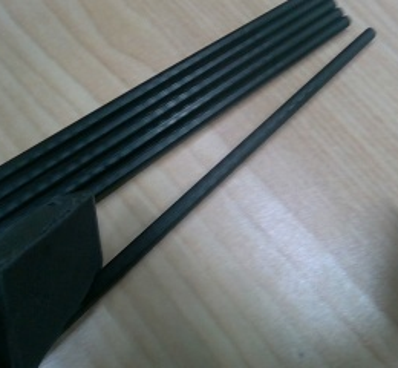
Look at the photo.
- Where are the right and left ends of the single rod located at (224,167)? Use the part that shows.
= (373,30) and (79,301)
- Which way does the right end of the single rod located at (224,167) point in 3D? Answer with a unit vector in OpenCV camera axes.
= (0.72, -0.67, 0.19)
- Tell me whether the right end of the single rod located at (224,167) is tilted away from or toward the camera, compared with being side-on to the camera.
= away
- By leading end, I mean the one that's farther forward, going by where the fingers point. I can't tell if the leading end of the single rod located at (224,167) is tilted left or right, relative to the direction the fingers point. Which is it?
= right
